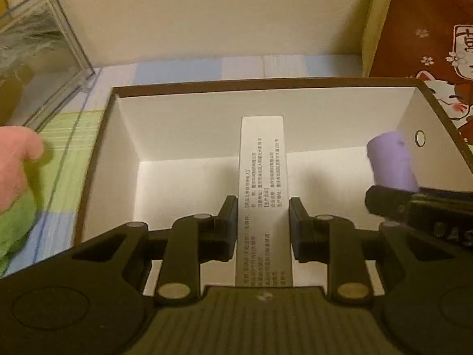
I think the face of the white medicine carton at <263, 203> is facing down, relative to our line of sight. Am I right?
No.
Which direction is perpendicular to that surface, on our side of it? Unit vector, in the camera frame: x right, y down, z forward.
x=-0.07, y=-0.55, z=-0.83
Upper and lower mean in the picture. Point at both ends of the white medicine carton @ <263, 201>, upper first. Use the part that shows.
<263, 115> and <264, 286>
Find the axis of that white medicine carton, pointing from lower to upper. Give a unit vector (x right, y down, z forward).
x=0.05, y=-0.83, z=0.56
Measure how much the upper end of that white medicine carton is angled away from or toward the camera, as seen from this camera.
32 degrees away from the camera.
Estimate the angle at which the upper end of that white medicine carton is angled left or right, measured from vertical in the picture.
1 degree left.
